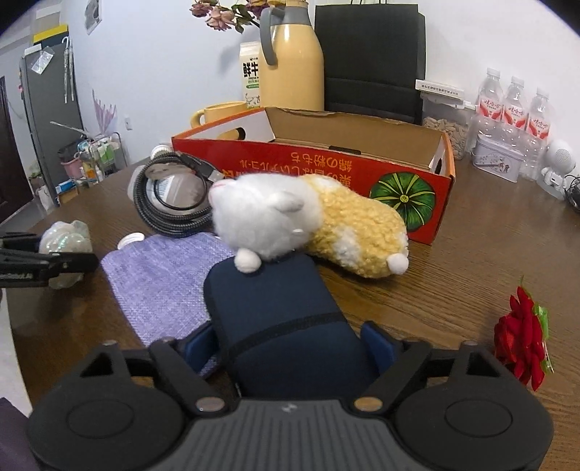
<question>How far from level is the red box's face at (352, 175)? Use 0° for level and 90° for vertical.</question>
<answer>88°.</answer>
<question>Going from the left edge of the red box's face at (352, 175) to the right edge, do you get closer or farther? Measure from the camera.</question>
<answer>Closer.</answer>
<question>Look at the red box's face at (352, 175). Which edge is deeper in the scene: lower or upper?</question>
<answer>Lower.</answer>
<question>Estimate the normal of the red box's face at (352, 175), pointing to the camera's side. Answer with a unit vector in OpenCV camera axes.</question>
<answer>x=-0.47, y=0.55, z=-0.69</answer>
